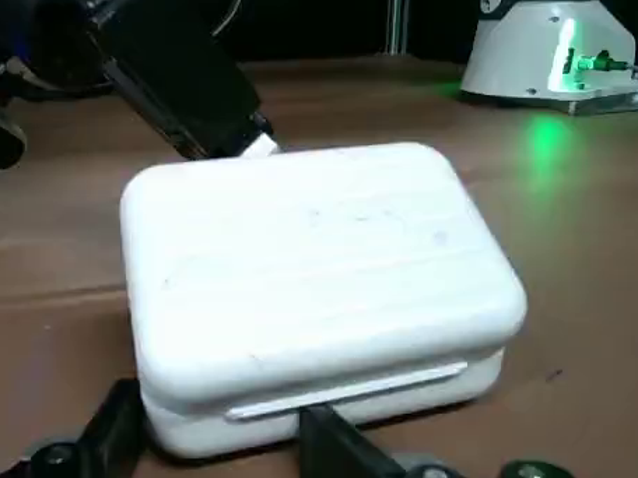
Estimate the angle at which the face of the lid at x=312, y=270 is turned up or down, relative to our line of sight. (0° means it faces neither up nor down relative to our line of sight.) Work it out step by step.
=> Normal (right, down, forward): x=0.19, y=-0.54, z=-0.82
Result: 30 deg up
